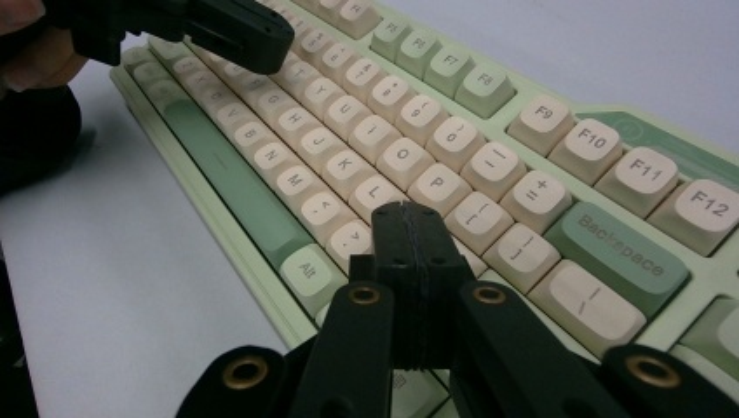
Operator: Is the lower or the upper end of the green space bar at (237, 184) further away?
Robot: the upper end
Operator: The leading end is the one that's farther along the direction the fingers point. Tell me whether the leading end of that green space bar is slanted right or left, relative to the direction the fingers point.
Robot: left
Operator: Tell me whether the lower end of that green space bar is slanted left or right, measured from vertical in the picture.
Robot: right
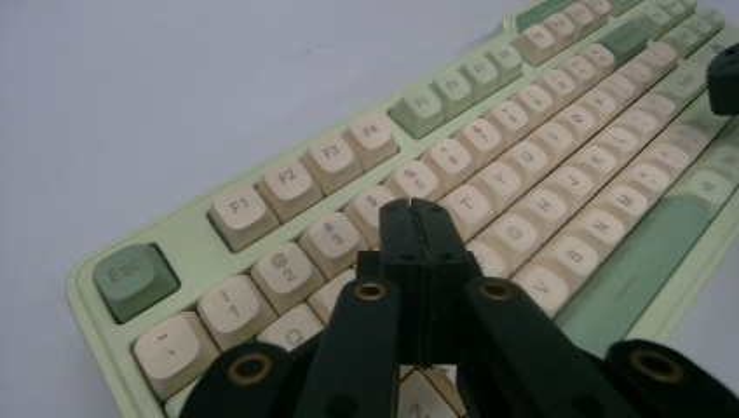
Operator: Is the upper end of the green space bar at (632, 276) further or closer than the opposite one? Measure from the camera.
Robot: further
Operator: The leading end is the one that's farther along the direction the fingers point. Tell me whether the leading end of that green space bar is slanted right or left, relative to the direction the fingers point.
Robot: right
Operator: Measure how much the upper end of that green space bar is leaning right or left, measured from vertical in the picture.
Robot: 39 deg right
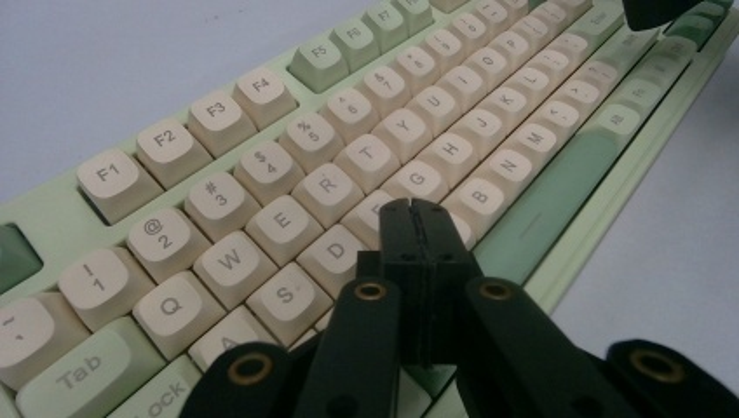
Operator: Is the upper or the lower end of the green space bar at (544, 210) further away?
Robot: the upper end
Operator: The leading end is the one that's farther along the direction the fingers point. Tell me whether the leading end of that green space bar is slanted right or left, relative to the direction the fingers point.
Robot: right
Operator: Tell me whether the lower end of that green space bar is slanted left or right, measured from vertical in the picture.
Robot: left
